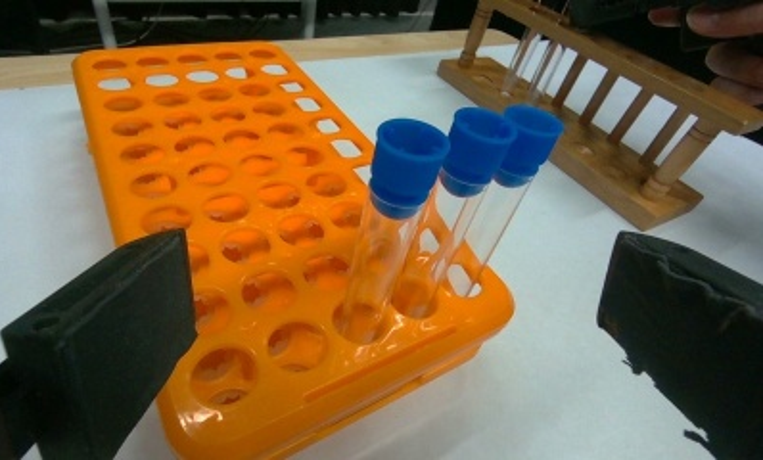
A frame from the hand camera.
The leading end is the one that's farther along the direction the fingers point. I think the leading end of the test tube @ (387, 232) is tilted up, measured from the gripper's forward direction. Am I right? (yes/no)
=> No
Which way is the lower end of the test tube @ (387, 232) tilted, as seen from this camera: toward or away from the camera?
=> Away
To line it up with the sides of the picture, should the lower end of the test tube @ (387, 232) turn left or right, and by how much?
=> Turn it 17° right
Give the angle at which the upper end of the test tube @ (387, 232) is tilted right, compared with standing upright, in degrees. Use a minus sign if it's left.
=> 0
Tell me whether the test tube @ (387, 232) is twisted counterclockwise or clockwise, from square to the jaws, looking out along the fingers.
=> Clockwise
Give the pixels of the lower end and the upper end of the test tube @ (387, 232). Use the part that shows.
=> (354, 341) and (420, 121)
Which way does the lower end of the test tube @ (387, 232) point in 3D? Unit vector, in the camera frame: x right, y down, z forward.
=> (-0.19, 0.68, 0.71)
